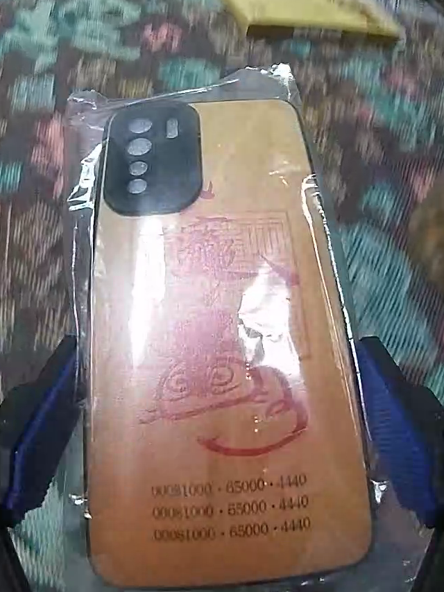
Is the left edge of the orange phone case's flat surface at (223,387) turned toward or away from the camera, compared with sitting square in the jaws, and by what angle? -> away from the camera by 1 degree
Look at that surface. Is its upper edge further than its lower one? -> yes
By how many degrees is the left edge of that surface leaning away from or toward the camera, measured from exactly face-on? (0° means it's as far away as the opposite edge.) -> 0 degrees
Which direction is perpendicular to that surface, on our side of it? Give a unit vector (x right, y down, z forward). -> x=-0.01, y=-0.42, z=-0.91
